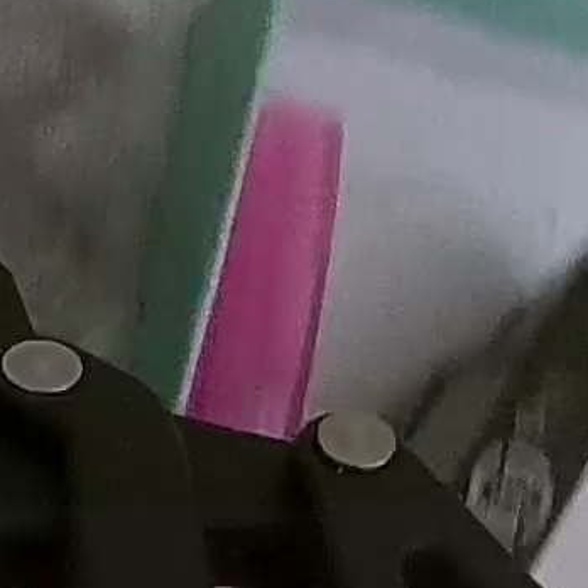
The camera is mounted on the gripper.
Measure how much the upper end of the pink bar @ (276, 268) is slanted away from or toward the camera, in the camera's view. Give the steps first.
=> Ends: upper (301, 100); lower (240, 433)
Axis, lower to upper (right, down, forward): [0.15, -0.98, 0.11]
Result: away by 8°
